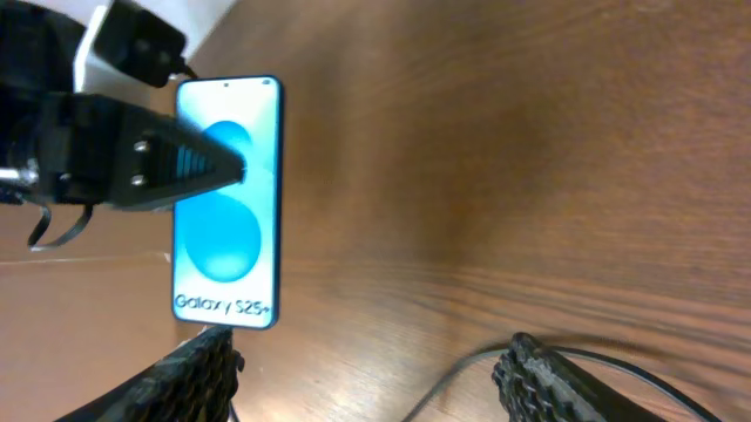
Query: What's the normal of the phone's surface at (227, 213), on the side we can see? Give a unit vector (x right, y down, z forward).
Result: x=-0.23, y=0.03, z=-0.97
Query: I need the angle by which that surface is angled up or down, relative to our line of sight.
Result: 2 degrees down
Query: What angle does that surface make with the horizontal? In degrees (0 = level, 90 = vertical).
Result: 37 degrees
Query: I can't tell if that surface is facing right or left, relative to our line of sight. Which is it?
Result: left
